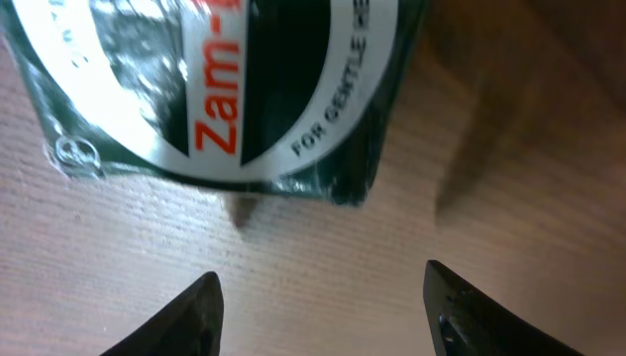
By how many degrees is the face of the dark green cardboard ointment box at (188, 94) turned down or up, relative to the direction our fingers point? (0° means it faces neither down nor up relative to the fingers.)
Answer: 4° down
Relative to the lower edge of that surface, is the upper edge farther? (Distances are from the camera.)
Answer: No
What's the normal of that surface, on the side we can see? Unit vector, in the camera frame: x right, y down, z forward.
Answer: (0.05, 0.47, -0.88)
